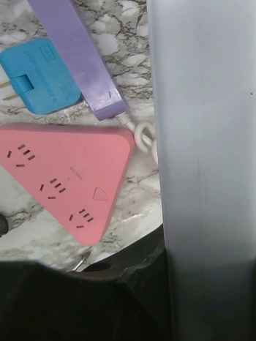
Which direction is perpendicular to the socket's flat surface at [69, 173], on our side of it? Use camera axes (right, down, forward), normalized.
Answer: [-0.20, 0.32, -0.92]
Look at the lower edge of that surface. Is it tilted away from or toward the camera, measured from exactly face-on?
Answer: away
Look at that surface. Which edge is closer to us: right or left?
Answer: right
